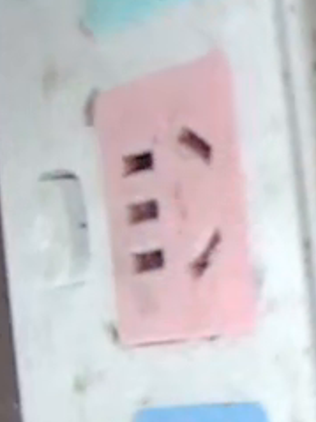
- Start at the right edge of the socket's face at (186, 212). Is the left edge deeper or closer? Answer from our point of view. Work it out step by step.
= Normal (right, down, forward): (-0.87, 0.07, -0.49)
Result: Deeper.
